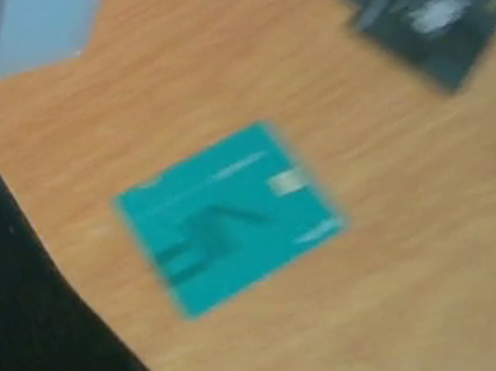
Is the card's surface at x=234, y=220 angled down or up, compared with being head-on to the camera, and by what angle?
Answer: Up by 17°.
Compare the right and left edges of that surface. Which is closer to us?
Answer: The left edge.
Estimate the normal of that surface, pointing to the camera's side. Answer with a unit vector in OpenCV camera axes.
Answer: x=0.35, y=-0.32, z=-0.88
